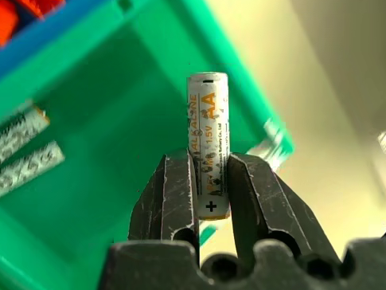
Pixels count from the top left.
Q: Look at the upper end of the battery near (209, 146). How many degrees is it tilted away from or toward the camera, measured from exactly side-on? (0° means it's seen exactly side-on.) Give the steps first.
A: Ends: upper (204, 72); lower (214, 219)
Axis, lower to upper (right, down, forward): x=-0.07, y=-1.00, z=-0.02
Result: Toward the camera by 2 deg.
